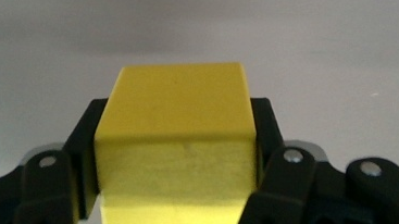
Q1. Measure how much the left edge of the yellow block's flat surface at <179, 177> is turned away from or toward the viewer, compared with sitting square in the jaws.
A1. 1° away.

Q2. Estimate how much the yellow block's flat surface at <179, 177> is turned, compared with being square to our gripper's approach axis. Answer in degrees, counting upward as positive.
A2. -6

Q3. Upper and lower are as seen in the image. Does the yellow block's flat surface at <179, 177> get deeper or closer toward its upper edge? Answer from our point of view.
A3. Closer.

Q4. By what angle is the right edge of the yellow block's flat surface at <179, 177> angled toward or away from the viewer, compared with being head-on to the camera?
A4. 4° toward.

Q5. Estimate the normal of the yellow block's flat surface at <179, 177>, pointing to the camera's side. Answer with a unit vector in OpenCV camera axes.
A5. (-0.02, 0.53, -0.85)

